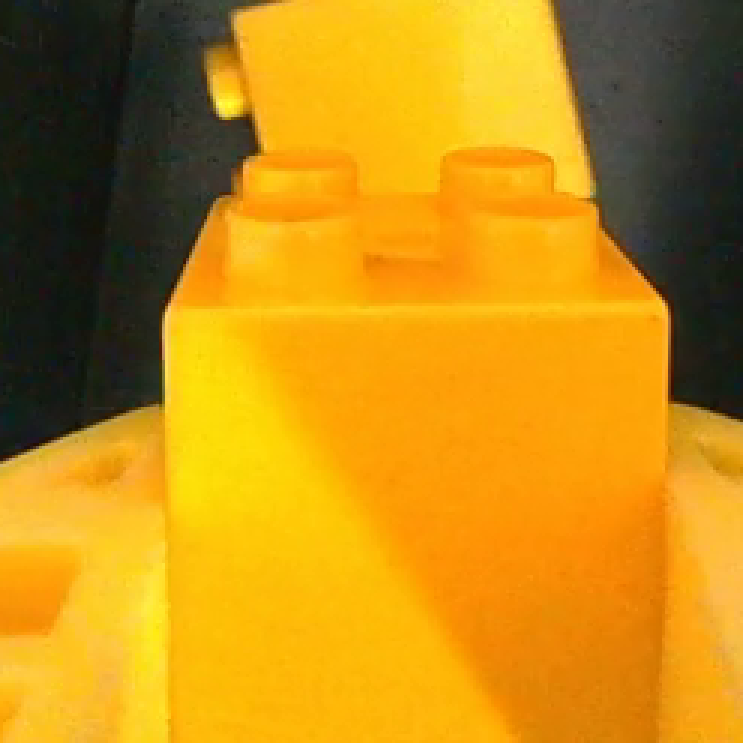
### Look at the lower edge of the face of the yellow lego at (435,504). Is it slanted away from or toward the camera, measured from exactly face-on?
away

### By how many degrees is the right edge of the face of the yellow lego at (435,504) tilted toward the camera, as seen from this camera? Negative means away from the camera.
-6

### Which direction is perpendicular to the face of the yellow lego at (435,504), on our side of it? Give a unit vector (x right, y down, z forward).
(0.04, 0.32, -0.95)

